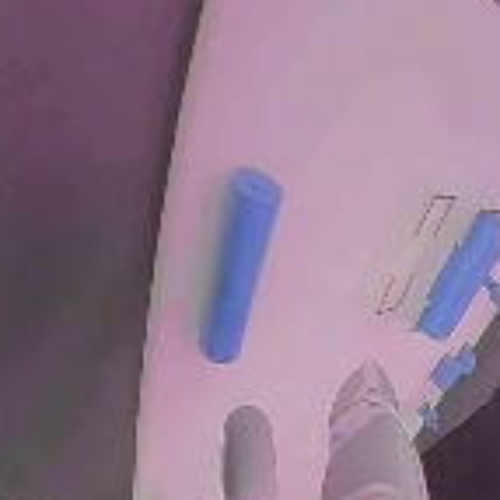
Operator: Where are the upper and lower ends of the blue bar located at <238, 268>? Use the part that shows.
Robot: <263, 174> and <217, 362>
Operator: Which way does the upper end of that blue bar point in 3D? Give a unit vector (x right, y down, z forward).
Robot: (0.26, -0.83, -0.49)
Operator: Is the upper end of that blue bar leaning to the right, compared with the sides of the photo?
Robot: Yes
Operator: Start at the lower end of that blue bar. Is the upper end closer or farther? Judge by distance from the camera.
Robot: Closer
